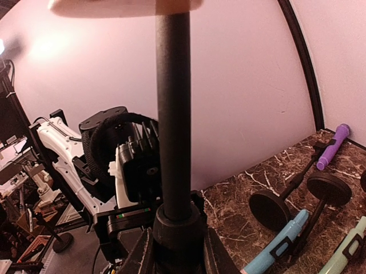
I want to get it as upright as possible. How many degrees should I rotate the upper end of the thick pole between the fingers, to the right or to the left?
Turn it left by 24°.

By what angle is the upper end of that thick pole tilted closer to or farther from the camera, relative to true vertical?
Closer by 3°.

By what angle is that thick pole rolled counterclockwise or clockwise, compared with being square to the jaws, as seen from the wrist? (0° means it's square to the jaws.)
0°.

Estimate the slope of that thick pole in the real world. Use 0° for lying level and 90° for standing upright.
66°.

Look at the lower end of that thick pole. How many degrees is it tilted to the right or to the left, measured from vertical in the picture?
Right by 1°.

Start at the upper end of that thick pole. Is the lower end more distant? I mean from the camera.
Yes.

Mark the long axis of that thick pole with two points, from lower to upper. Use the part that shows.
(176,220) and (173,12)

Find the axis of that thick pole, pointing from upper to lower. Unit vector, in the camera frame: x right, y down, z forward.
[0.00, 0.94, 0.33]

